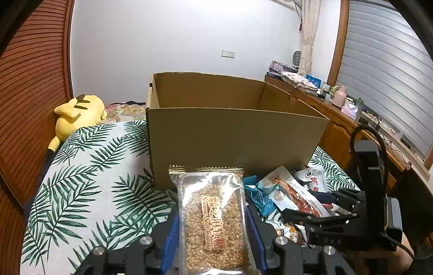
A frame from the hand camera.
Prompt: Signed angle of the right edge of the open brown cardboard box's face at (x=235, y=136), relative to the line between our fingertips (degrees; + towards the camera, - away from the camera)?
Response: -18

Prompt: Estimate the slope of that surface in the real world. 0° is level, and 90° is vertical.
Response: 88 degrees

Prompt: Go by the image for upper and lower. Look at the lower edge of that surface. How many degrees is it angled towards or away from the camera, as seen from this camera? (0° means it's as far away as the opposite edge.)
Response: 37 degrees away from the camera

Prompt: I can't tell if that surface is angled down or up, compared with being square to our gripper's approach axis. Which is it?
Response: down

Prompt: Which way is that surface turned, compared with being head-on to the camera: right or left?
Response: right

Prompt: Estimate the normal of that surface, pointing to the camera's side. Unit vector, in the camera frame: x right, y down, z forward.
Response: x=0.32, y=0.55, z=-0.77

